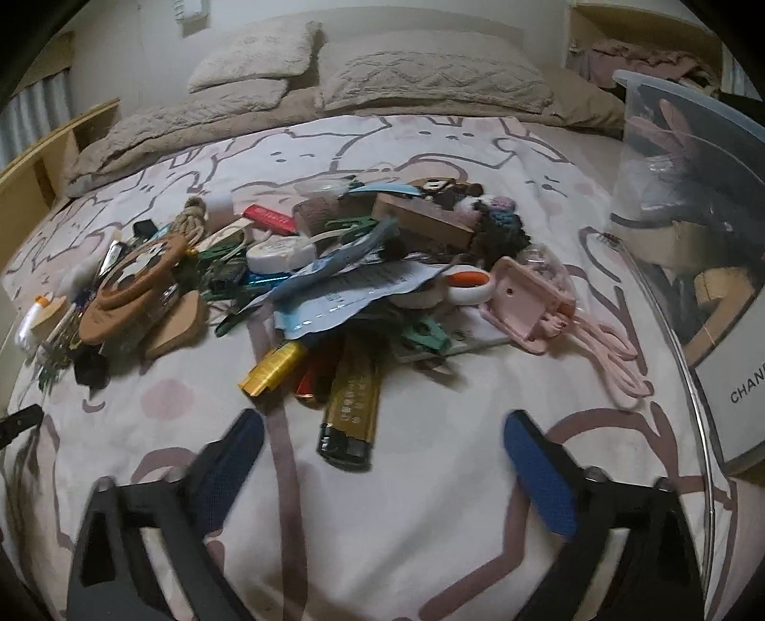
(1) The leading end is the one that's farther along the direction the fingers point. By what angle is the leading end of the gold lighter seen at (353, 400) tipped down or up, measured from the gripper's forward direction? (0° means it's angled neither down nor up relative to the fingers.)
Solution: Up by 31°.
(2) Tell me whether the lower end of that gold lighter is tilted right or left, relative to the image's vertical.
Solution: Left.
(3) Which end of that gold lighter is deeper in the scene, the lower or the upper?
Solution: The upper end.
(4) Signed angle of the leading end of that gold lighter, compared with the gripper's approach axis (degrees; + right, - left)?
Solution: 6
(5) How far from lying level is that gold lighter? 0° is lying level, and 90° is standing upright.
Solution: 5°.
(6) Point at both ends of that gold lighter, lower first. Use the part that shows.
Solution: (342, 467) and (366, 333)
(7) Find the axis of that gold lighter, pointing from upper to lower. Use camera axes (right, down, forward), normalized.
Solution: x=-0.10, y=0.67, z=-0.74
